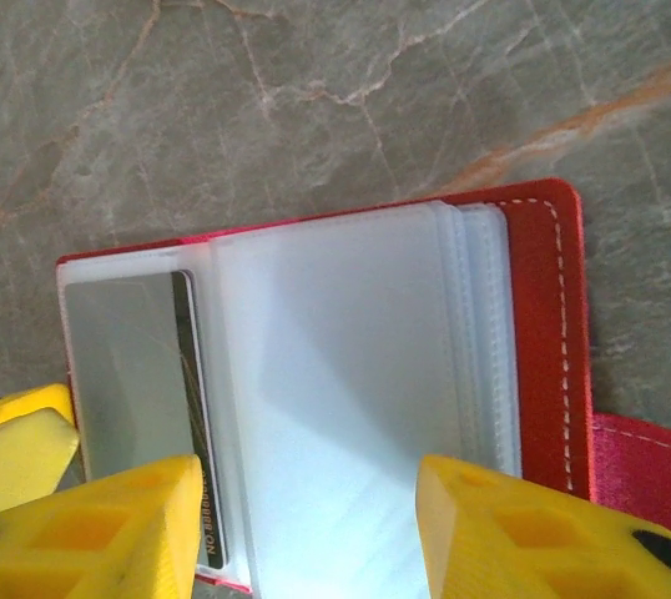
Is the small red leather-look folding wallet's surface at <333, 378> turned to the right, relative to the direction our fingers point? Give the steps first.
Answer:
Normal (right, down, forward): x=-0.53, y=0.13, z=-0.84
Fingers: x=-0.05, y=-0.44, z=0.89
Result: No
